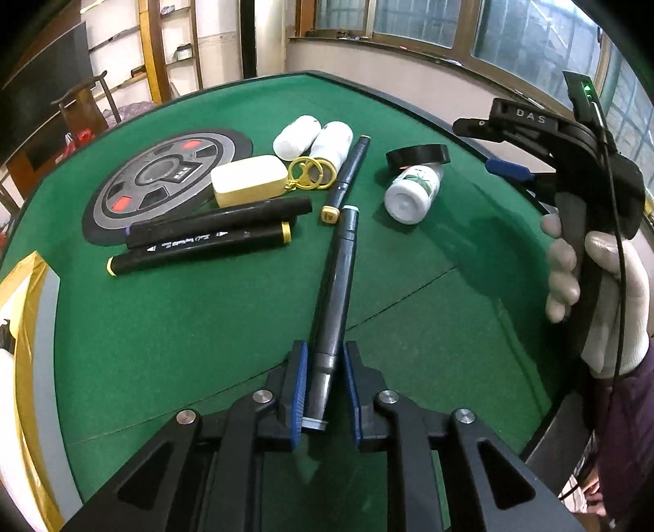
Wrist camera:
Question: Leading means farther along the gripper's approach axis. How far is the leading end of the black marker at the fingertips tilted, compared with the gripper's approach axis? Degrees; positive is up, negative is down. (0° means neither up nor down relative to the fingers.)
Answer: 39

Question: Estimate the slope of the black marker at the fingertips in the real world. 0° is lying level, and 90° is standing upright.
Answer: 3°

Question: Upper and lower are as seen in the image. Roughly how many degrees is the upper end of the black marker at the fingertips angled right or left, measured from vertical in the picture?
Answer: right by 9°

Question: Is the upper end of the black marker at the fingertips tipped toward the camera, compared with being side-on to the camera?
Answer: no

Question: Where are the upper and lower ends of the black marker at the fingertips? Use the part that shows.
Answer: x=348, y=205 and x=312, y=429

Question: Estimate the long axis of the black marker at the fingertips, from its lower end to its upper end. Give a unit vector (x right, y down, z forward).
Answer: x=0.15, y=-0.76, z=0.63

